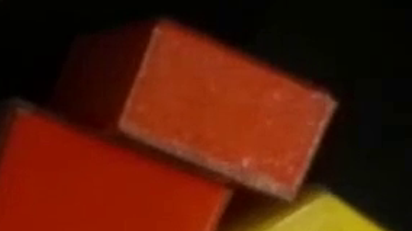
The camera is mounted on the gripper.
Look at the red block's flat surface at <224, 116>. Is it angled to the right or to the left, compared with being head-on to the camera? To the right
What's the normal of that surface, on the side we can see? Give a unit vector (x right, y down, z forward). x=0.49, y=-0.04, z=-0.87
